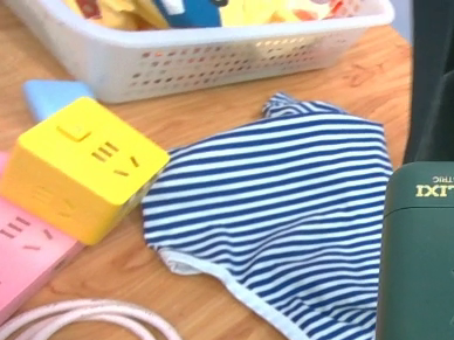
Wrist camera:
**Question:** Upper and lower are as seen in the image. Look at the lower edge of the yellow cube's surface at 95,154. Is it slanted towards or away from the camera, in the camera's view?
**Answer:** towards

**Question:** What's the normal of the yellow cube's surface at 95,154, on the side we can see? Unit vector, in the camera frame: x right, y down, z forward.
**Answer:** x=0.43, y=-0.51, z=-0.75

